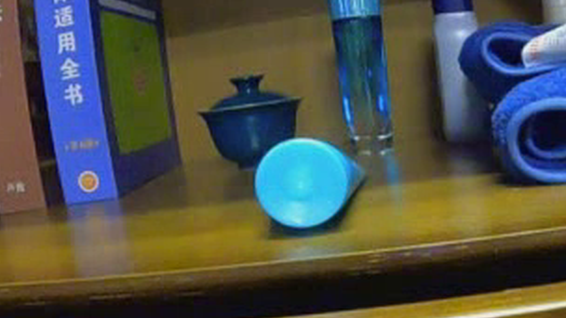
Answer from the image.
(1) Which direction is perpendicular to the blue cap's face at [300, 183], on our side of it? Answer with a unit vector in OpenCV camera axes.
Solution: (0.03, -0.08, -1.00)
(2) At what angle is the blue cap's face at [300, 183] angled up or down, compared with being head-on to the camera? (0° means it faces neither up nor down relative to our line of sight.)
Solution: up by 2 degrees
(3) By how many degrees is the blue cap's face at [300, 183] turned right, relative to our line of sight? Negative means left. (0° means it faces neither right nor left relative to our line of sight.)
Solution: 3
